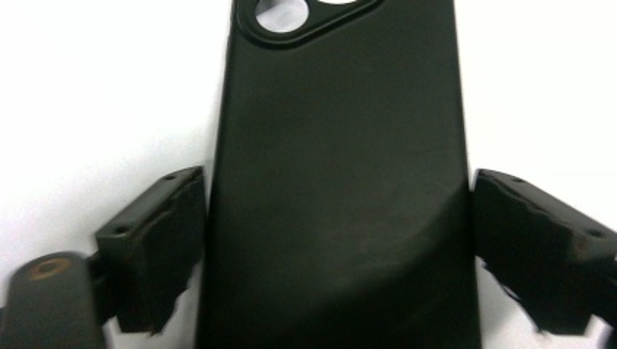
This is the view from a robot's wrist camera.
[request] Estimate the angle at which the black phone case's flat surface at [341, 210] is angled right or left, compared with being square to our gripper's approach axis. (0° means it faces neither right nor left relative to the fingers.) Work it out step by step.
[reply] Normal (right, down, forward): (-0.01, -0.18, -0.98)
Fingers: (0.00, -0.30, 0.95)
Result: left by 1°
